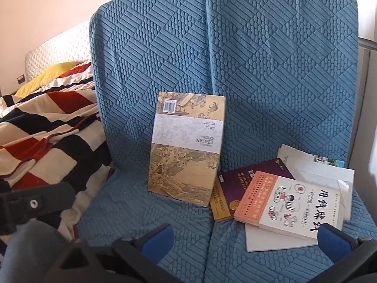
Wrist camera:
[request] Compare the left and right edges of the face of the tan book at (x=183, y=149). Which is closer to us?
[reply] The right edge
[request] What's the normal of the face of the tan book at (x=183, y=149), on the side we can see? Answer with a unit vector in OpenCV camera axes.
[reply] x=-0.45, y=-0.04, z=-0.89
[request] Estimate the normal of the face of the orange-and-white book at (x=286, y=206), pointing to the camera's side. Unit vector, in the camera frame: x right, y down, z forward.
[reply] x=-0.19, y=-0.80, z=-0.57
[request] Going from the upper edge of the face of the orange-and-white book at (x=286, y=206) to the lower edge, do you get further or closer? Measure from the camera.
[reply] Closer
